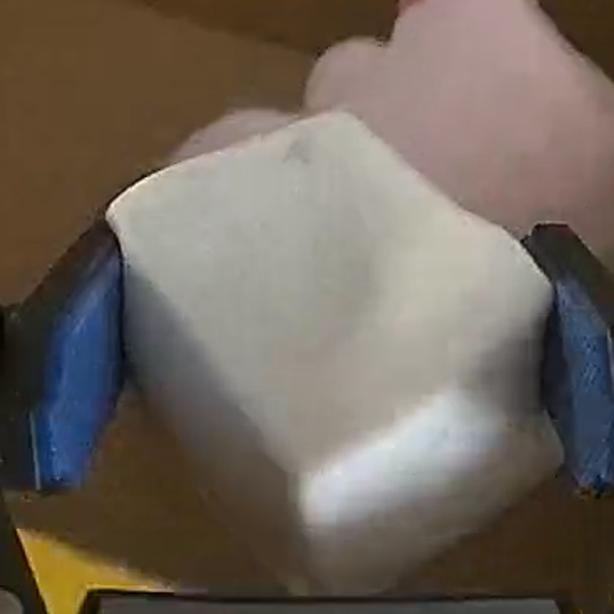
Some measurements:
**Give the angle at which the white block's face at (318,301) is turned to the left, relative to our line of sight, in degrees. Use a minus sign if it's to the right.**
5

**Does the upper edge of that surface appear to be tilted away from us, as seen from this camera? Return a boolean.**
True

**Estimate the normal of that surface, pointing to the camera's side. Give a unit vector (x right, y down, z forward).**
[-0.08, -0.51, -0.86]

